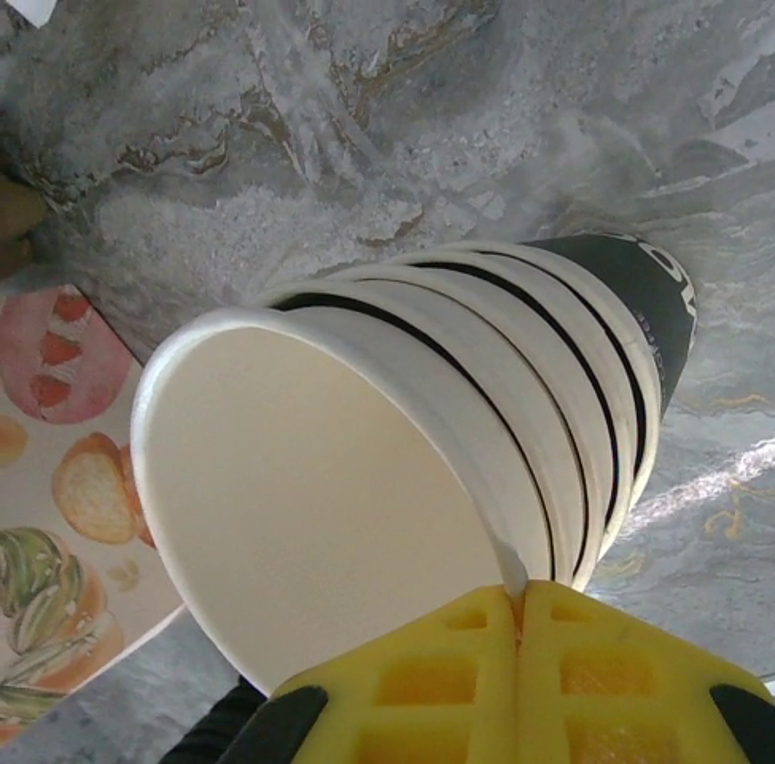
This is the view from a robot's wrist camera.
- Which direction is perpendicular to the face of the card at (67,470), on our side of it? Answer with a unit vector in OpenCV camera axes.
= [0.57, -0.52, -0.63]
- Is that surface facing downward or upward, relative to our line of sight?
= Up
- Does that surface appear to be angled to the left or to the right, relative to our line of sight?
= Right
